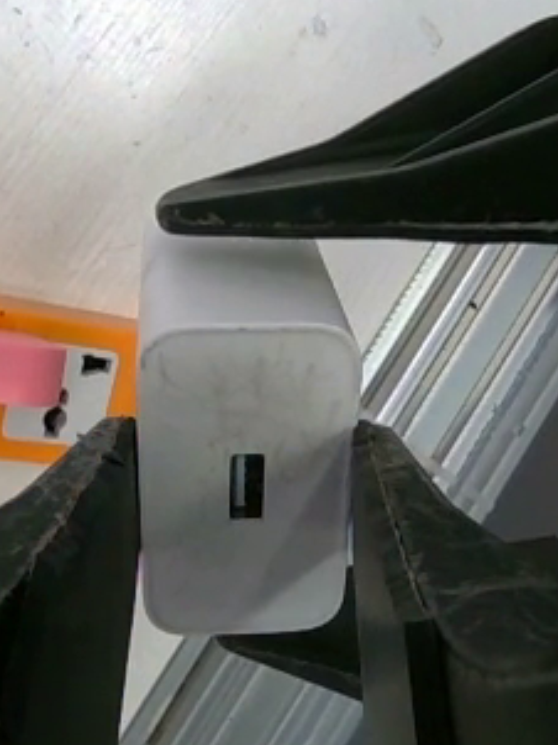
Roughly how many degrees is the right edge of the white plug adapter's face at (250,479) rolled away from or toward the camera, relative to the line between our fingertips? 8° away
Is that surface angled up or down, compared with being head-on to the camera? Down
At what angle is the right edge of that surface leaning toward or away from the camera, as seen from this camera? 6° away
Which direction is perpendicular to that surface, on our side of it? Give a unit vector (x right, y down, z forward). x=0.12, y=0.42, z=-0.90
